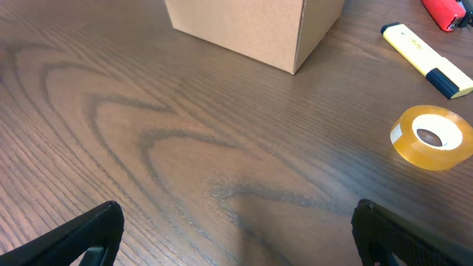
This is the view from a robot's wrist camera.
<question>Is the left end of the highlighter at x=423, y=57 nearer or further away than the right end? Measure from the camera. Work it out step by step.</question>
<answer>Ends: left x=385, y=24; right x=465, y=94
Axis, right to left (right, down, forward): (-0.26, -0.79, 0.55)
Result: Further away</answer>
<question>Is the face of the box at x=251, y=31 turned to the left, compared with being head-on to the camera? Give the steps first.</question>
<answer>Normal (right, down, forward): (-0.58, 0.71, -0.40)
Result: Yes</answer>
